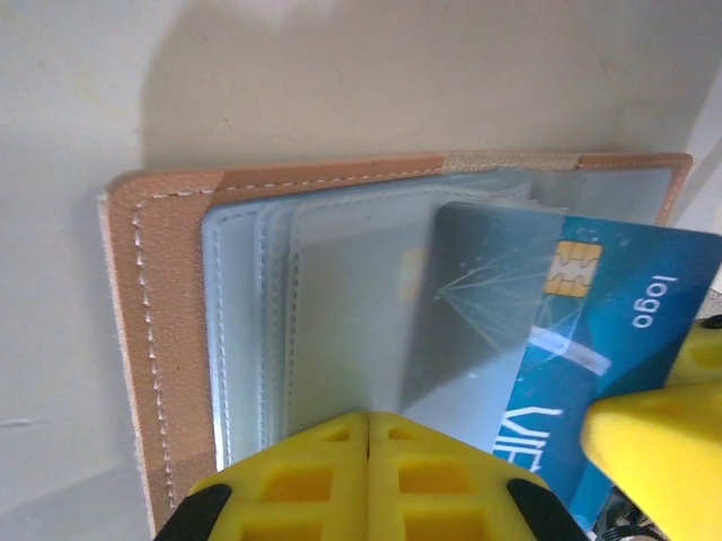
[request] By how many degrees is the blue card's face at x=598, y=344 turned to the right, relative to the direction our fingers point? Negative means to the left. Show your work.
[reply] Normal (right, down, forward): (-0.12, 0.31, -0.94)
Fingers: (0.01, -0.43, 0.90)
Result: -6
